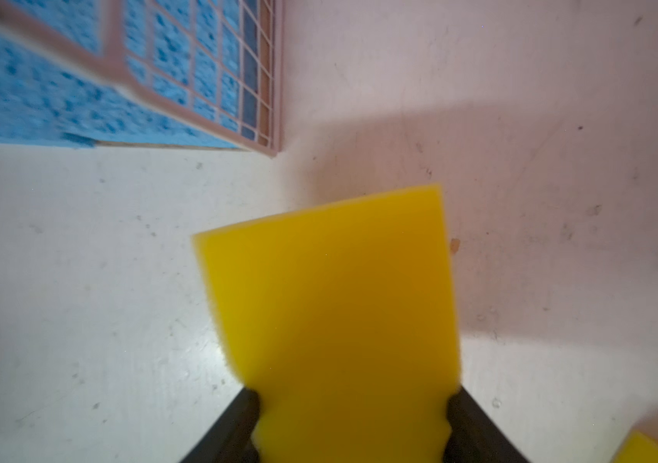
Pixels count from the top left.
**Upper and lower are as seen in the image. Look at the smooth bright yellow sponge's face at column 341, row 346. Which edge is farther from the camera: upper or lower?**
lower

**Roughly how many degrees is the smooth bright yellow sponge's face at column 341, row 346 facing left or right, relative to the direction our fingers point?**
left by 2°

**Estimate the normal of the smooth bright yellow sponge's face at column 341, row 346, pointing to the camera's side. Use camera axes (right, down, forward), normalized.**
[-0.09, 0.12, -0.99]

